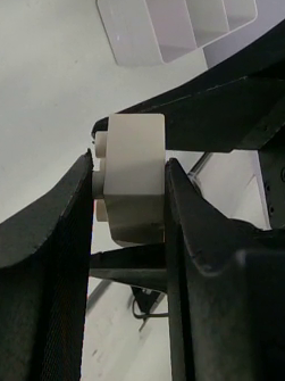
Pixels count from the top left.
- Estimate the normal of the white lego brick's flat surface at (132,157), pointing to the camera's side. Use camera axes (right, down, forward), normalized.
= x=0.04, y=-0.43, z=-0.90
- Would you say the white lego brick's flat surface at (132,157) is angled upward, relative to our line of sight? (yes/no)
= Yes.
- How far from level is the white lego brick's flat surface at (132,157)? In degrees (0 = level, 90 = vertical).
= 58 degrees.
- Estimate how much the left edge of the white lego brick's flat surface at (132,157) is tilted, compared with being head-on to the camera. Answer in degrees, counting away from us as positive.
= -1
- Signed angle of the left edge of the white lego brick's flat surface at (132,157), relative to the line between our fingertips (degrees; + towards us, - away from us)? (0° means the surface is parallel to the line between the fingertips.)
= 3
